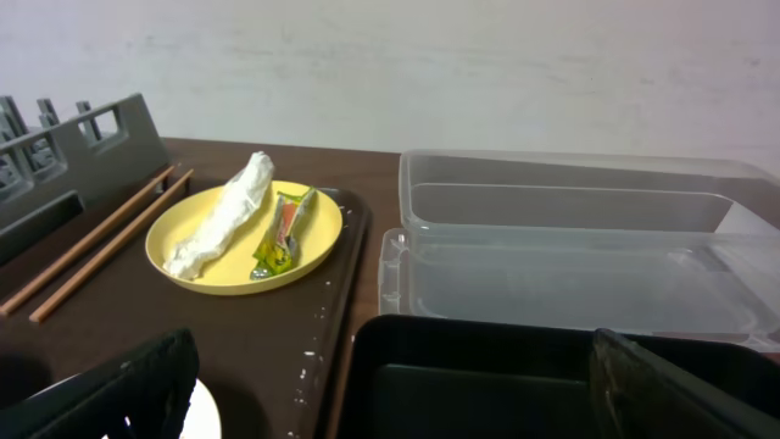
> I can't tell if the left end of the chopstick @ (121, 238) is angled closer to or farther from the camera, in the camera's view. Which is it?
Closer to the camera.
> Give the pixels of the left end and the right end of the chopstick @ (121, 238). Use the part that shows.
(33, 321) and (193, 170)
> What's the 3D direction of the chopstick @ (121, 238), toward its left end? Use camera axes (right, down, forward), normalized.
x=-0.10, y=0.57, z=-0.81
